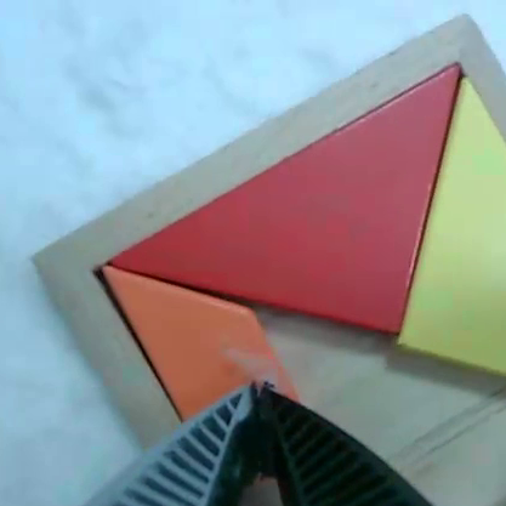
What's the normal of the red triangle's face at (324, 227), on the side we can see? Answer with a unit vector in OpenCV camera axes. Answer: x=0.00, y=-0.06, z=-1.00
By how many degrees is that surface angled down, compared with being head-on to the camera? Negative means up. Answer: -6
